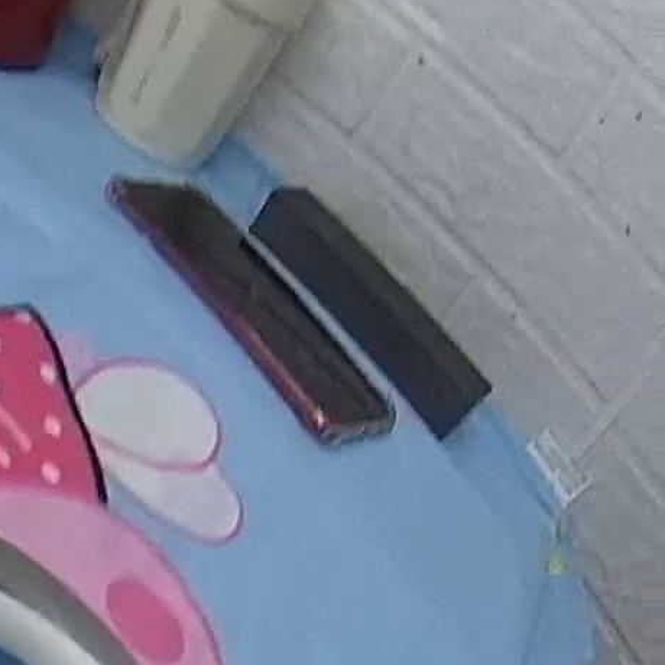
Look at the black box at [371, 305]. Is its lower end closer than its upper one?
Yes.
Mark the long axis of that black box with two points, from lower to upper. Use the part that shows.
[466, 420] and [268, 197]
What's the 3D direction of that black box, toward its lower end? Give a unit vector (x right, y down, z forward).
(0.68, 0.70, -0.20)
